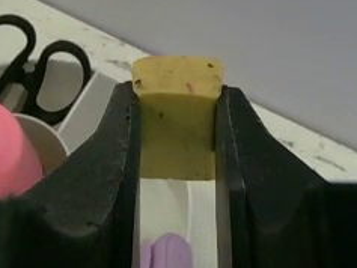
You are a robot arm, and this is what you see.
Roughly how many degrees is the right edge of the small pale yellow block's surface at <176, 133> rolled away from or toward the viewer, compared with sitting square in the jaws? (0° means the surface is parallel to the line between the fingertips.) 2° toward the viewer.
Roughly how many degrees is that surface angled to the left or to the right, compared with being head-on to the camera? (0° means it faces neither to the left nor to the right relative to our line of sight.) 3° to the left.
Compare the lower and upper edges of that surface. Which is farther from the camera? The lower edge.
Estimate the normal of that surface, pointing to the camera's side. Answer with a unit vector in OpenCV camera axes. x=-0.03, y=0.75, z=-0.66
